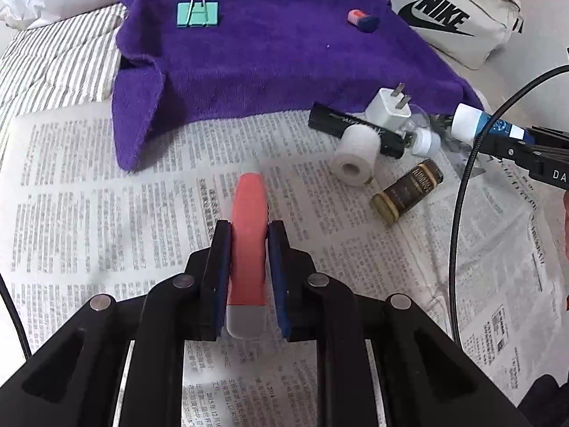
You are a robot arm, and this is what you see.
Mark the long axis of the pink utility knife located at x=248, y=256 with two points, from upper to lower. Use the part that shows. x=251, y=172 and x=245, y=339
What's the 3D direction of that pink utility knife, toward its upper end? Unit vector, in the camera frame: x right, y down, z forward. (-0.03, -0.92, 0.39)
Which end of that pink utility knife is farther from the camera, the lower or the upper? Upper.
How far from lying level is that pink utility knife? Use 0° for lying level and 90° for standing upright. 1°.
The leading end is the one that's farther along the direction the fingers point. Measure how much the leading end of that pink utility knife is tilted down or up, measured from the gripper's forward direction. 41° up.
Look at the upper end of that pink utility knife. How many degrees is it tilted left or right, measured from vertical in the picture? 2° right.
